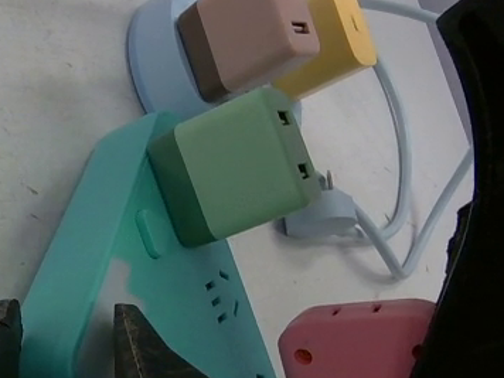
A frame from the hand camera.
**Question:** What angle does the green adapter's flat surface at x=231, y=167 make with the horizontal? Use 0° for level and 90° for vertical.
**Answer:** 69°

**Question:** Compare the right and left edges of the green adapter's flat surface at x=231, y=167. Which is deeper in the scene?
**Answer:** left

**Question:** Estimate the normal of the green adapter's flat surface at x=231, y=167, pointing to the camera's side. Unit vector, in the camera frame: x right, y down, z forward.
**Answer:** x=-0.14, y=0.11, z=-0.98

